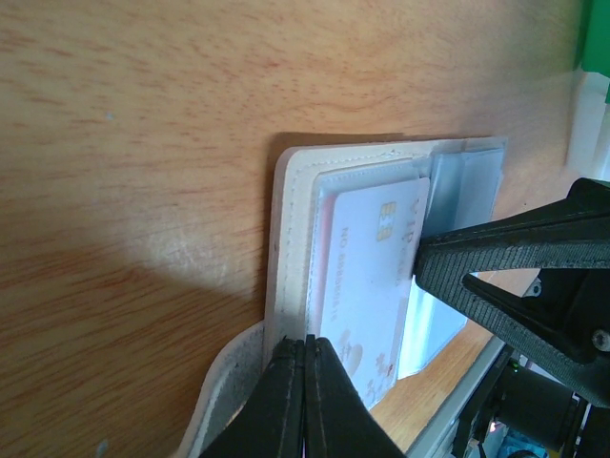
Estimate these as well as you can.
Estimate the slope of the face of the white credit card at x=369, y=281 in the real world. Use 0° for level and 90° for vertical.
2°
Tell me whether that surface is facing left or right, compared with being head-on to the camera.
right
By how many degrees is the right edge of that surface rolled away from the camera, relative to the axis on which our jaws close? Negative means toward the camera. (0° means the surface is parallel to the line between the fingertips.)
46
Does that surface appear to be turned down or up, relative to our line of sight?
down
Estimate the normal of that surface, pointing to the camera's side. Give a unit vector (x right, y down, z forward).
[0.72, 0.27, -0.64]
